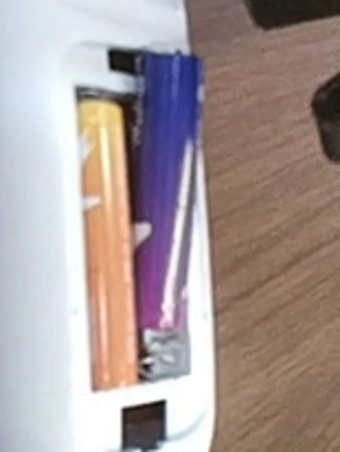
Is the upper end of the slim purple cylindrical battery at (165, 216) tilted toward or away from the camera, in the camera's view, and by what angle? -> 2 degrees away from the camera
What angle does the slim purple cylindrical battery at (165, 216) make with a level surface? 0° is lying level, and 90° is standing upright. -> 6 degrees
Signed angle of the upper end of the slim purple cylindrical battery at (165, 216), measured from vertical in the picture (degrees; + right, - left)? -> 2
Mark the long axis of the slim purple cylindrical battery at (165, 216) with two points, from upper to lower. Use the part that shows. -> (168, 53) and (156, 379)
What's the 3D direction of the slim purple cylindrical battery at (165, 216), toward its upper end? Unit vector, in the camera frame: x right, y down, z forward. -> [0.03, -1.00, 0.02]
